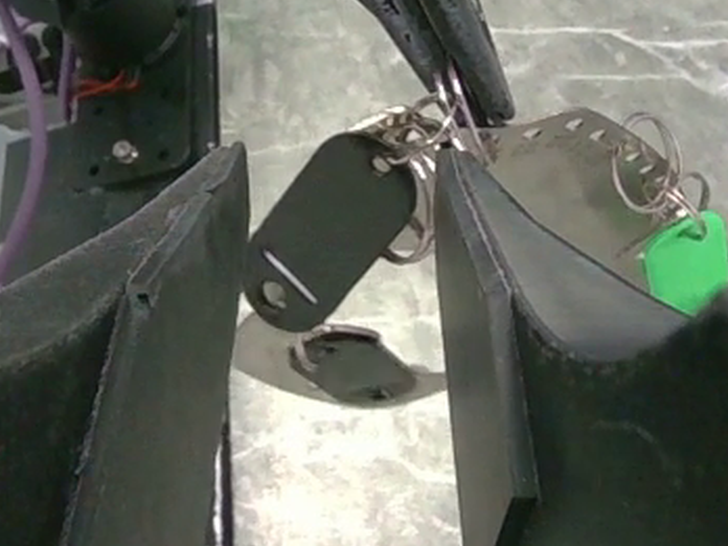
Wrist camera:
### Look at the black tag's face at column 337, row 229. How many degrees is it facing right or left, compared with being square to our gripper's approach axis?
left by 1°

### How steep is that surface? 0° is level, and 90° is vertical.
47°

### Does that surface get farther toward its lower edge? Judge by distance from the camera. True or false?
true

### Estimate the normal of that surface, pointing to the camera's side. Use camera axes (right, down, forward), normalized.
(-0.03, 0.39, -0.92)

